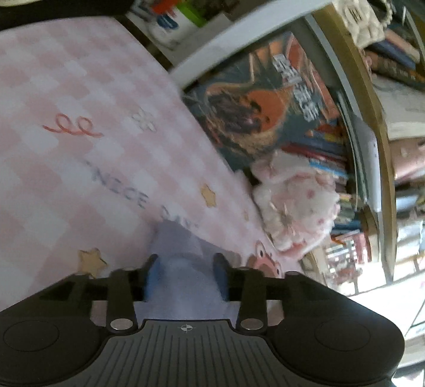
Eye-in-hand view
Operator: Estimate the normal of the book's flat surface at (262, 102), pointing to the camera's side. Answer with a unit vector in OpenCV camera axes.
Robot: x=-0.12, y=0.40, z=-0.91
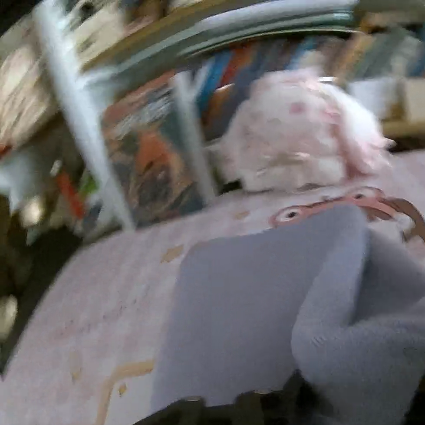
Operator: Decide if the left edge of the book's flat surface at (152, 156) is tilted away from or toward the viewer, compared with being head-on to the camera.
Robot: Away from the viewer.
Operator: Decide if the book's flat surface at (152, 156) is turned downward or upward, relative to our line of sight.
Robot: Downward.
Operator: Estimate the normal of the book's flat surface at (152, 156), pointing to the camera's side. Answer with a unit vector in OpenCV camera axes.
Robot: x=-0.47, y=0.32, z=-0.82
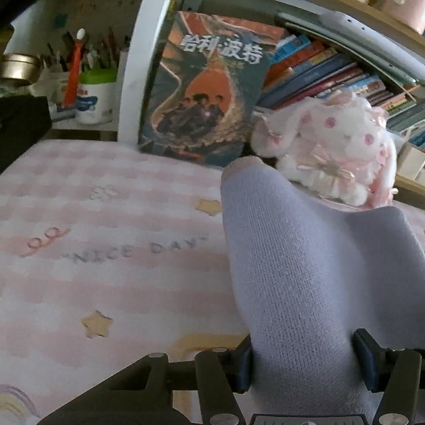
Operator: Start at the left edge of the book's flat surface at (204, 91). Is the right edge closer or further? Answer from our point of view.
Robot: Closer.
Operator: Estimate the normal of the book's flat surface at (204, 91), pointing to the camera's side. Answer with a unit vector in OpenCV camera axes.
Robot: x=-0.19, y=0.34, z=-0.92
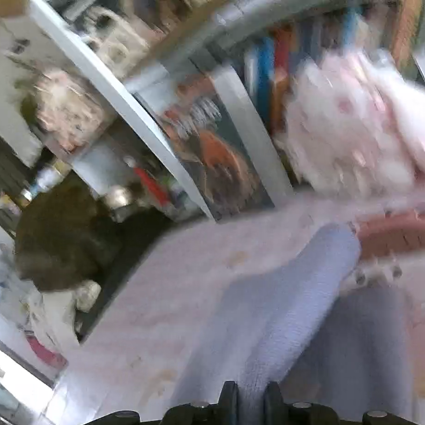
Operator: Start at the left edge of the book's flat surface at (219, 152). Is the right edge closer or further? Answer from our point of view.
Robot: Closer.
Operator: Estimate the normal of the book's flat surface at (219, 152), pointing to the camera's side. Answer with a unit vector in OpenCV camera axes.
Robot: x=-0.70, y=0.47, z=-0.54
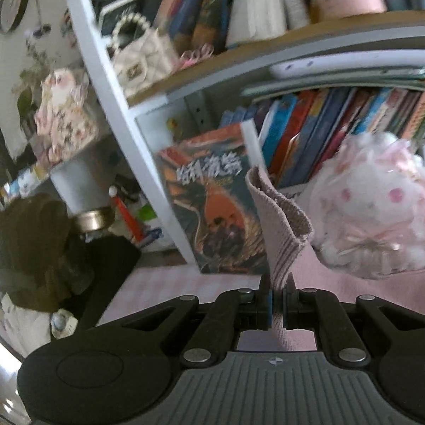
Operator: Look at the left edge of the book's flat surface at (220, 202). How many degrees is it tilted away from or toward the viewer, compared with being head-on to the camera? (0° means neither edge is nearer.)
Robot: Away from the viewer by 36°.
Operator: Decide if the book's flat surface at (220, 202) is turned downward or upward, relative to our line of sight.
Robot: Downward.
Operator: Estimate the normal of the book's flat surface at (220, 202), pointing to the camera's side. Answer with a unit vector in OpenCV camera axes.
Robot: x=-0.57, y=0.38, z=-0.73
